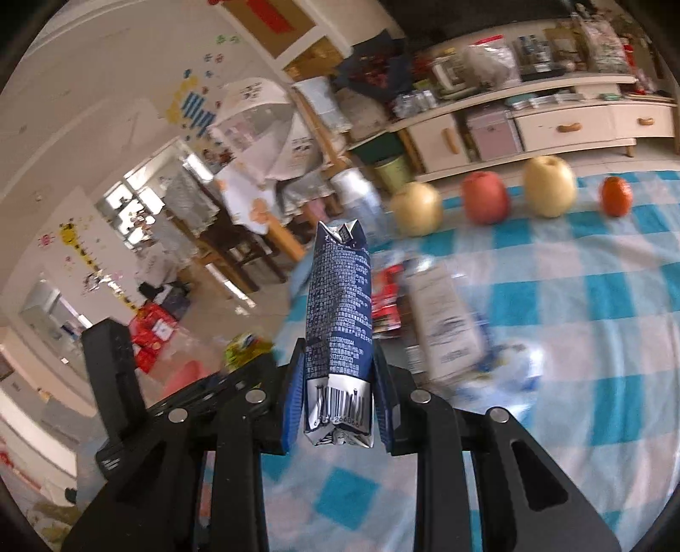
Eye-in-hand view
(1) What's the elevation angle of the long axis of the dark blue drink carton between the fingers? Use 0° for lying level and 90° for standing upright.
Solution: 12 deg
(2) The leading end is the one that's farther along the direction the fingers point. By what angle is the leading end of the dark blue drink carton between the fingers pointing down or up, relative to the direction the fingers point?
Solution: 39 deg up
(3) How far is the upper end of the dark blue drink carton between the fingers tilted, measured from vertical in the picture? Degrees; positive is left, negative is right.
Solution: 0
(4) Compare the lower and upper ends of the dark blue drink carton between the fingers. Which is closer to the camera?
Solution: the lower end
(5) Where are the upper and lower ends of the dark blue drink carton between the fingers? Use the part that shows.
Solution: (x=339, y=219) and (x=340, y=448)
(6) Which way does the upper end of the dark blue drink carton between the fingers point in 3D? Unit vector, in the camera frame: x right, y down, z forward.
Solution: x=0.00, y=-0.79, z=0.61
